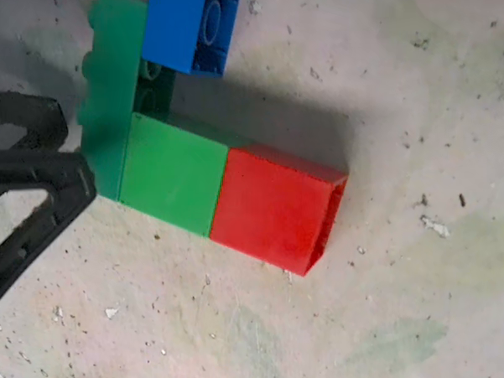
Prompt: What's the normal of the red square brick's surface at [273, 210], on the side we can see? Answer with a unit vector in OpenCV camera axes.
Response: (-0.28, 0.08, -0.96)

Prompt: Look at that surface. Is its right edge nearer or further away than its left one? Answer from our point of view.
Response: nearer

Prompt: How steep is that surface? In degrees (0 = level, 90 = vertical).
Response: 2°

